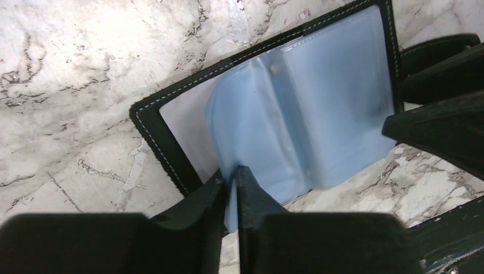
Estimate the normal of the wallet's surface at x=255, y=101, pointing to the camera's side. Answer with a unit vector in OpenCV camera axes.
(0.19, 0.33, -0.93)
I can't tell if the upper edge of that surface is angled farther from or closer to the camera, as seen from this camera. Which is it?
closer to the camera
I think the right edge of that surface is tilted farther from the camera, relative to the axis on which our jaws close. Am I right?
yes
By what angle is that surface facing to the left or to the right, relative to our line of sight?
14° to the right
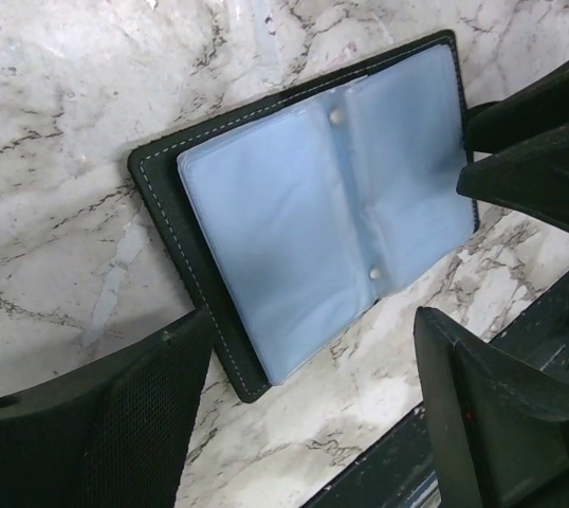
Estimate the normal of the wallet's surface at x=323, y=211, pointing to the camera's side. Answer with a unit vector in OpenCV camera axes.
(0.56, 0.20, -0.81)
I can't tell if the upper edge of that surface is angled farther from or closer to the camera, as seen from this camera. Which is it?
closer to the camera
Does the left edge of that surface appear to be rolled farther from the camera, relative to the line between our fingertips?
no
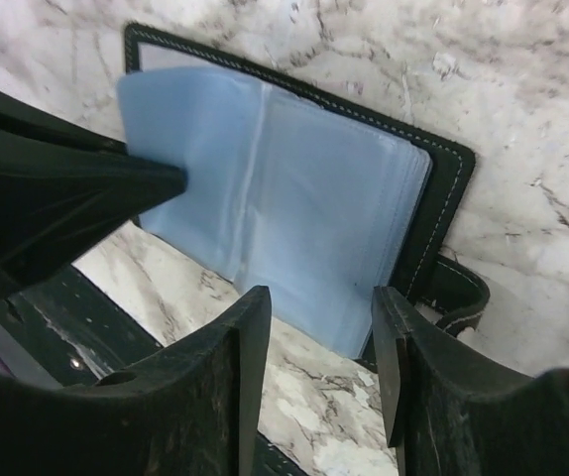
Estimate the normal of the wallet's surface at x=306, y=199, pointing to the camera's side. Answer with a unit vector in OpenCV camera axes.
(-0.60, 0.27, -0.75)
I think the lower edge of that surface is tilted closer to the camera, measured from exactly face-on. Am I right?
no
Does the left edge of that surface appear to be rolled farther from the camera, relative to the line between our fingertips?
yes
